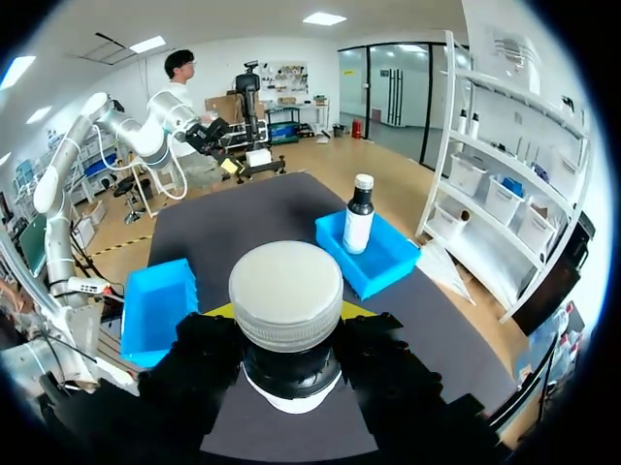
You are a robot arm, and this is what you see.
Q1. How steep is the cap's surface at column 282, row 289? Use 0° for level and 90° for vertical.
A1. 6°

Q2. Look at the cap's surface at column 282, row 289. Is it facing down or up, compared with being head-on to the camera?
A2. up

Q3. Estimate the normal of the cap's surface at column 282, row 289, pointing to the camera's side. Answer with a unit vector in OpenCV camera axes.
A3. [0.05, -0.69, -0.72]

